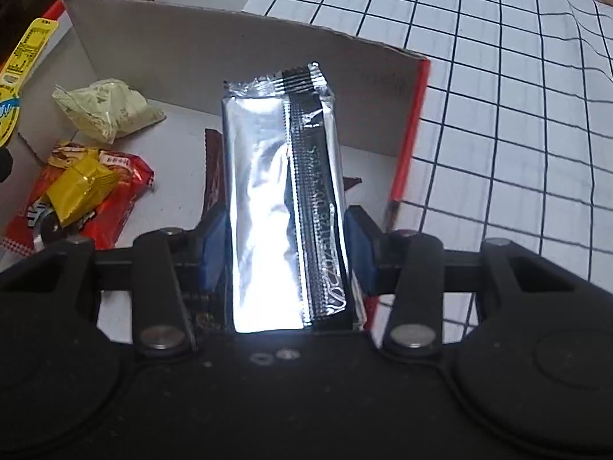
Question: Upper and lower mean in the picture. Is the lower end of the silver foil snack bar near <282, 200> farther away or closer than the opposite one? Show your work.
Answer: Ends: lower <295, 333>; upper <271, 65>
Axis, upper to lower (right, down, forward): [0.11, 0.95, -0.30]
Result: closer

